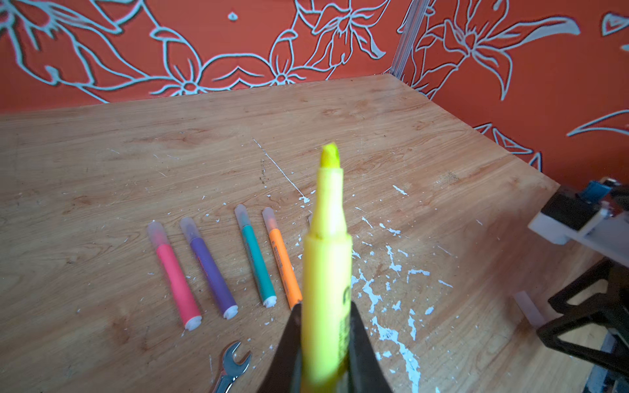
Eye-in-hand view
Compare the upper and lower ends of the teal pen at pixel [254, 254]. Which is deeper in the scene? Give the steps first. Ends: lower [272, 307]; upper [238, 204]
Axis, upper to lower (right, down, forward): (0.45, 0.70, -0.55)
Result: Upper.
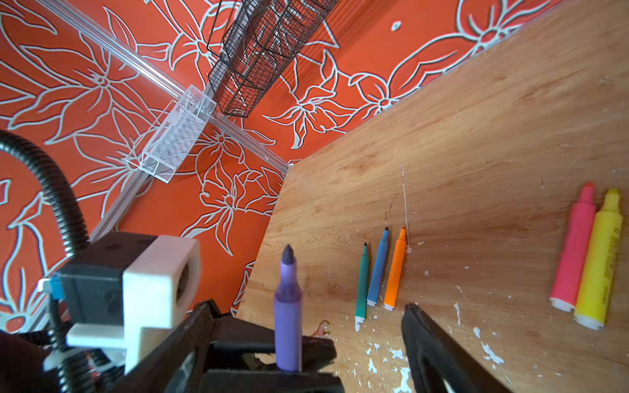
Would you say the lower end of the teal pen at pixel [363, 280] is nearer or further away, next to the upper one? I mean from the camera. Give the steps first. Ends: lower [360, 323]; upper [366, 242]
Axis, upper to lower (right, down, forward): (-0.20, 0.83, -0.52)
Result: Nearer.
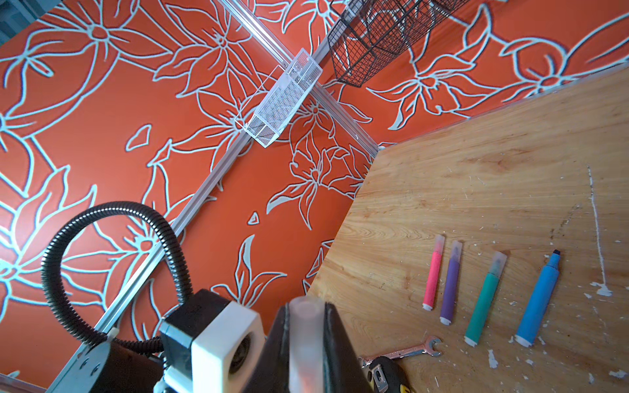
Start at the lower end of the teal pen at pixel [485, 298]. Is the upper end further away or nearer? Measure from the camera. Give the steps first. Ends: upper [501, 252]; lower [469, 345]
Axis, lower to upper (right, down, forward): (0.53, -0.82, 0.23)
Result: Further away.
